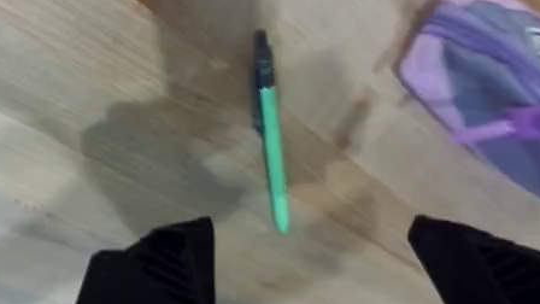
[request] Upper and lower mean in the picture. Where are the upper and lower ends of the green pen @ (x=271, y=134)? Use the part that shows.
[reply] (x=259, y=30) and (x=282, y=232)
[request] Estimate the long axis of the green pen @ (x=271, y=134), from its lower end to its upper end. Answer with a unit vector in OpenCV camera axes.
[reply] [-0.11, -0.88, -0.46]
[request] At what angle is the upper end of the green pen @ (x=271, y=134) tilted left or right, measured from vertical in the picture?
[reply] left by 7°
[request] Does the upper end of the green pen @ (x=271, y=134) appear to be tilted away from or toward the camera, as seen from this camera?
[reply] toward the camera
